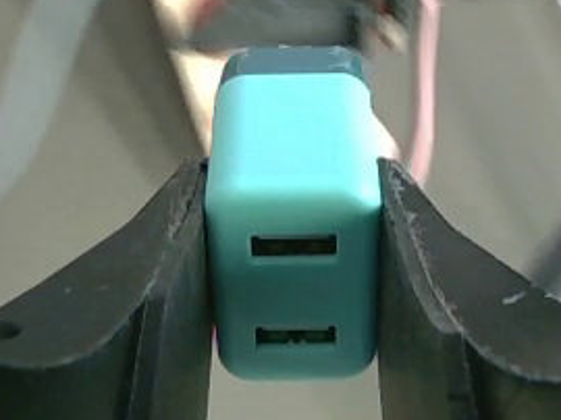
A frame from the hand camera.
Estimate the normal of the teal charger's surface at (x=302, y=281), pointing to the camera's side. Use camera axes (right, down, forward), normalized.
(-0.01, 0.53, -0.85)

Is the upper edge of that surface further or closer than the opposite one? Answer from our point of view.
closer

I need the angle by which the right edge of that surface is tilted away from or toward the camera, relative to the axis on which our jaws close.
away from the camera by 1 degree

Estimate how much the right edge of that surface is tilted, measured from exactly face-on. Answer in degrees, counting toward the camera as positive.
-1

